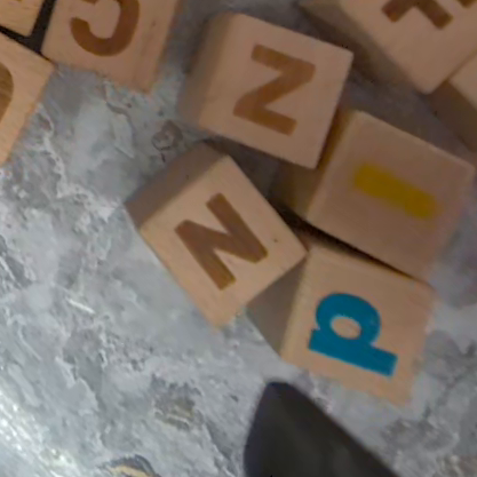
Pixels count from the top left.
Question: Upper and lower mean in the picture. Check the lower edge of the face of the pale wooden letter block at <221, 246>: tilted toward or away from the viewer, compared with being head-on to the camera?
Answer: away

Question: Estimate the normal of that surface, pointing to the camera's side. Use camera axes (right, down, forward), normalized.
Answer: x=0.24, y=0.23, z=-0.94

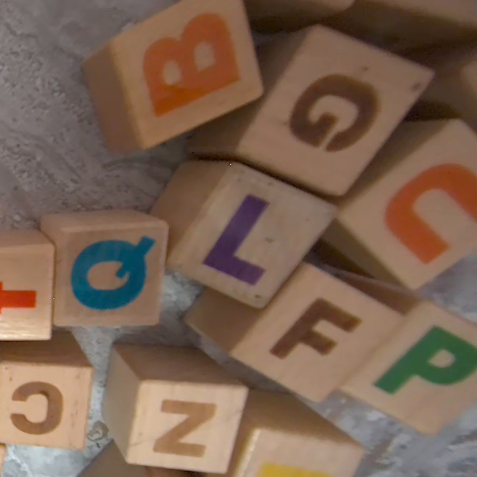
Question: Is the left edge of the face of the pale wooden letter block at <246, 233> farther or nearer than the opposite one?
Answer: nearer

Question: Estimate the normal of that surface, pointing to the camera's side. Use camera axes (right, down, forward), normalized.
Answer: x=0.45, y=0.20, z=-0.87

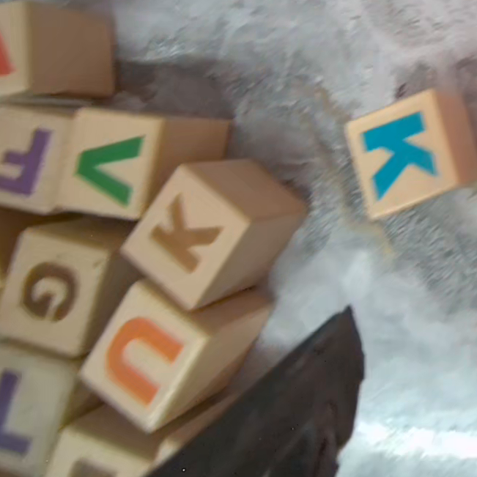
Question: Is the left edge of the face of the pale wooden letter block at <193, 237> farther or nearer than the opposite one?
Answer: farther

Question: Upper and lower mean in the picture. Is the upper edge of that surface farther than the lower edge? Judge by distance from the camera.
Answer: no

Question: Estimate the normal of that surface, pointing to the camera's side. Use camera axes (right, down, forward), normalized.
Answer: x=-0.61, y=0.12, z=-0.78

